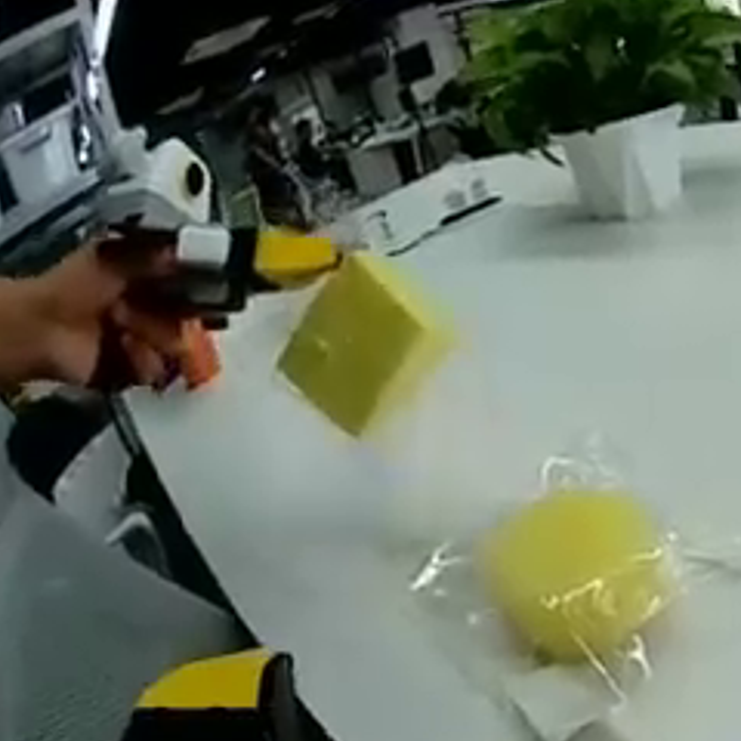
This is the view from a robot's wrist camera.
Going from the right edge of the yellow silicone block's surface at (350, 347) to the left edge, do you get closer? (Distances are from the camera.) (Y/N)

N

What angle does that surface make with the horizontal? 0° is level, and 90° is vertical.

63°

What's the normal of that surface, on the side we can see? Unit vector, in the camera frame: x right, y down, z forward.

x=-0.52, y=0.07, z=-0.85

